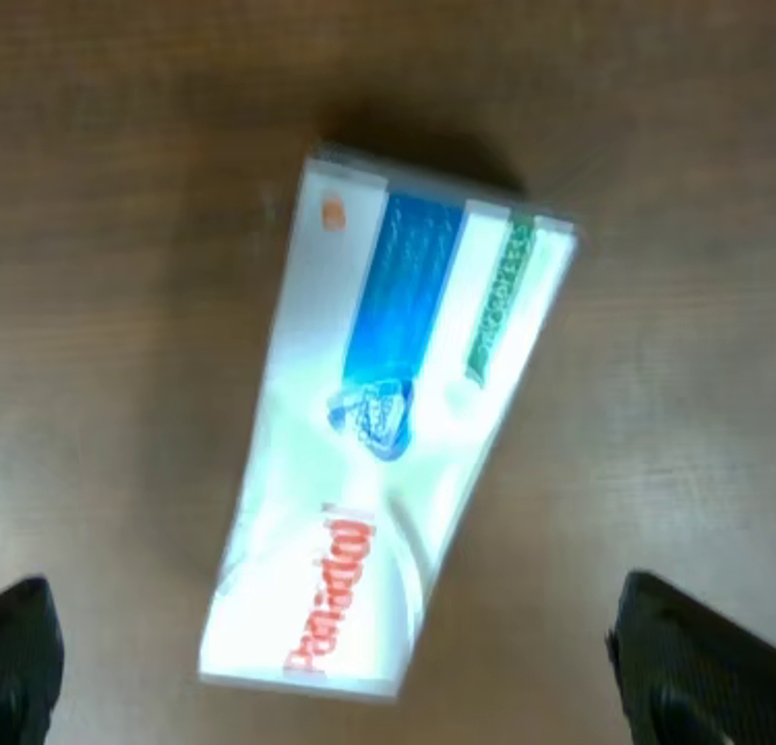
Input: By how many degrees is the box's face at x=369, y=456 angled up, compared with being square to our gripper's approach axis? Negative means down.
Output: -2
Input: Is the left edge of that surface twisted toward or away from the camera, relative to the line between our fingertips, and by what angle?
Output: toward the camera by 4°
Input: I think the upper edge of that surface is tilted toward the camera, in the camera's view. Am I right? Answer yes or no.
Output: yes
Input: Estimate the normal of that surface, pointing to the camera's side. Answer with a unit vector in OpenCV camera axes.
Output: (0.12, 0.47, -0.87)
